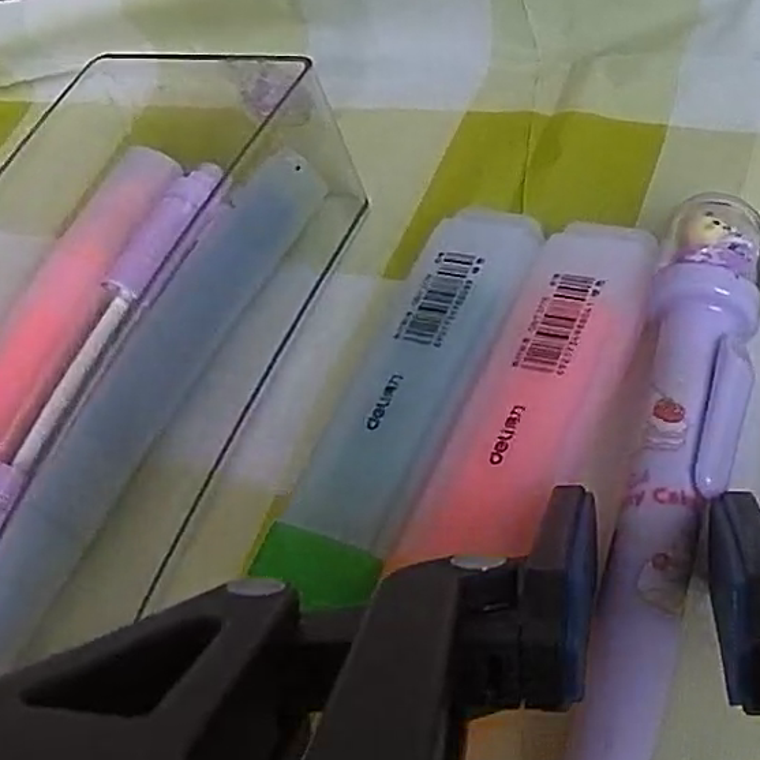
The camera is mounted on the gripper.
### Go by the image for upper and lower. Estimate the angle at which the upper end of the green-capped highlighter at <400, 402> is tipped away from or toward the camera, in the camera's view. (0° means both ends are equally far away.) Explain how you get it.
Ends: upper <508, 205>; lower <298, 600>
Axis, lower to upper (right, down, forward): [0.45, -0.81, 0.37]
Result: 23 degrees away.

